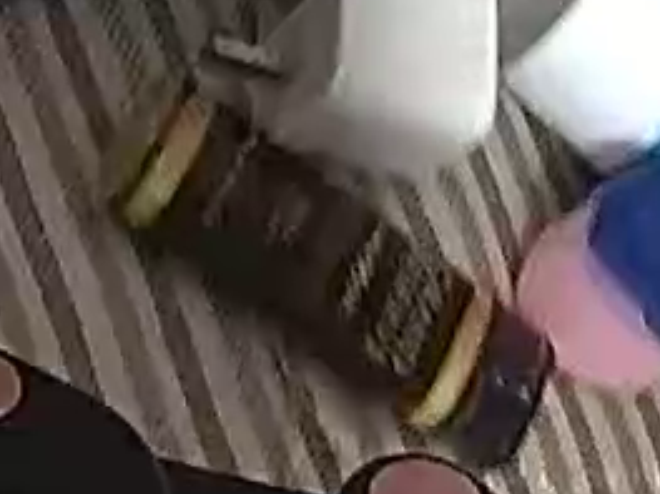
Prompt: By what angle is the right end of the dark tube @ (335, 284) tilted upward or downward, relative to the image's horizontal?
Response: down by 36 degrees

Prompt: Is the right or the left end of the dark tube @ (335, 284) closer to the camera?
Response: left

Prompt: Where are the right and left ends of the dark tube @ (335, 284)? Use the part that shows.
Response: (530, 427) and (136, 140)

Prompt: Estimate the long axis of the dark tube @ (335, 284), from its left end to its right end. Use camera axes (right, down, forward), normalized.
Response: (0.76, 0.55, 0.35)

